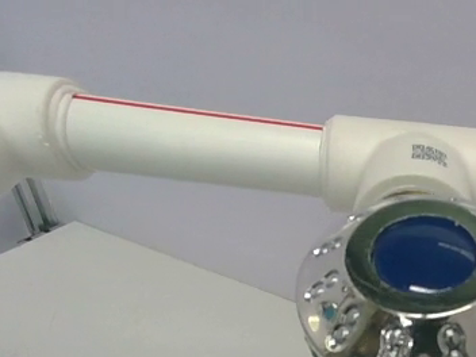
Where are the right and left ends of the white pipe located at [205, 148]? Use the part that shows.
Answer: [322, 162] and [66, 130]
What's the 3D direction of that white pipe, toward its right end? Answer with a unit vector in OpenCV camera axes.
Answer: [0.96, 0.08, -0.26]
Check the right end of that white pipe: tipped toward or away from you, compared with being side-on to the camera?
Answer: toward me
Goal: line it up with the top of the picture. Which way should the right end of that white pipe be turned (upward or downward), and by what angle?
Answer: turn it upward by 7°
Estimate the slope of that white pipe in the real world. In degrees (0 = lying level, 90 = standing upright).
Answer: 1°
